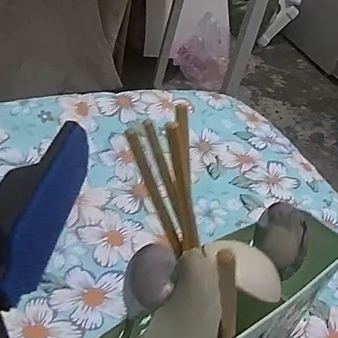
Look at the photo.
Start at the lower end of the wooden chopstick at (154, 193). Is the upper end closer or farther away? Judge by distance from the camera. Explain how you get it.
Ends: upper (129, 129); lower (181, 256)
Axis, lower to upper (right, down, forward): x=-0.31, y=-0.85, z=-0.43
Result: closer

